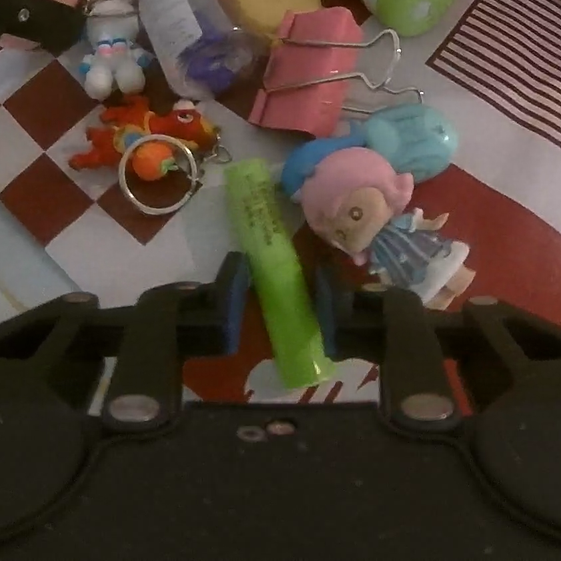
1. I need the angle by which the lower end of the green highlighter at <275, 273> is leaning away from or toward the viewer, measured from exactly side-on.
toward by 30°
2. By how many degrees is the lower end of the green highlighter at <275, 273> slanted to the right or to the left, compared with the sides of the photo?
right by 18°
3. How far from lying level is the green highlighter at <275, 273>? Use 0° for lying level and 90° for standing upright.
14°
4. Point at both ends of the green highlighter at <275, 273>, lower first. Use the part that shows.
<312, 385> and <239, 160>
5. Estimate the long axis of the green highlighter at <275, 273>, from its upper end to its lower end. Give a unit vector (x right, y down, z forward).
[0.27, 0.84, -0.46]
